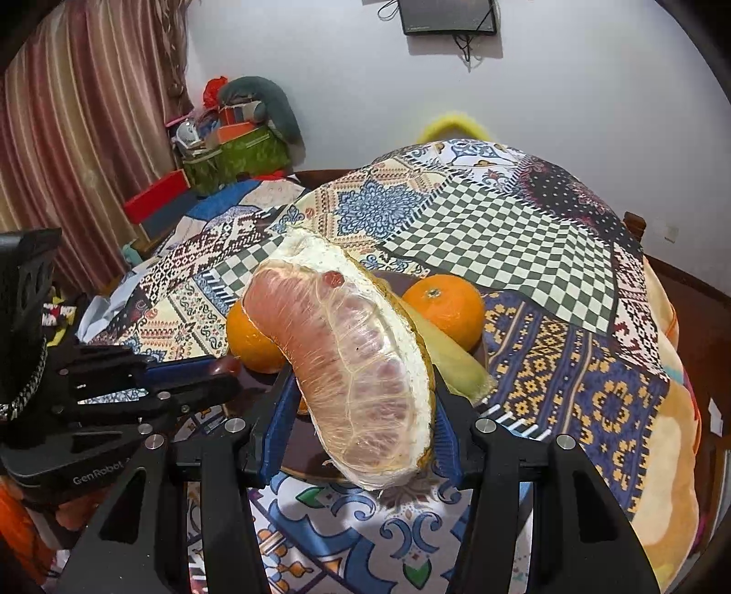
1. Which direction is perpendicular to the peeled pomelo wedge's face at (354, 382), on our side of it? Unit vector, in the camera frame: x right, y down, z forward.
[-0.40, -0.21, -0.89]
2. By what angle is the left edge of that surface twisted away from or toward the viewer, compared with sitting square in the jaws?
away by 25°
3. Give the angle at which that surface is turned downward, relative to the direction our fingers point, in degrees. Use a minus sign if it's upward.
-27
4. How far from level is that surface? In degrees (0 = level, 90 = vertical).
37°
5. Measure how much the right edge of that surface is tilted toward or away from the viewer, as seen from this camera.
toward by 26°
